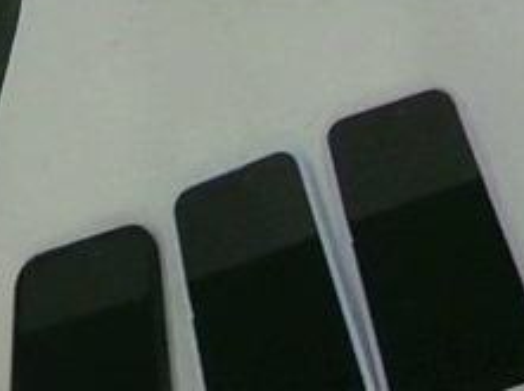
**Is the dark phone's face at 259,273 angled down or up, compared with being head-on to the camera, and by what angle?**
up by 22°

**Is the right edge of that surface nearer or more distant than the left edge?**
nearer

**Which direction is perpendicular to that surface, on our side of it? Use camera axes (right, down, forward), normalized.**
x=-0.28, y=-0.43, z=-0.86

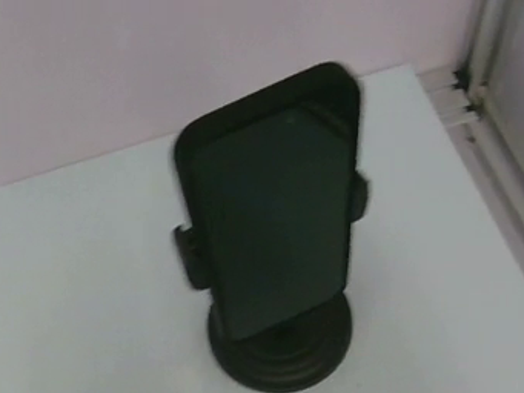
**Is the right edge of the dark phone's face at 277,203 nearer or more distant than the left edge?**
more distant

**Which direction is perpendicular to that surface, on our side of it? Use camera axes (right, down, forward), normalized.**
x=0.44, y=0.65, z=-0.62

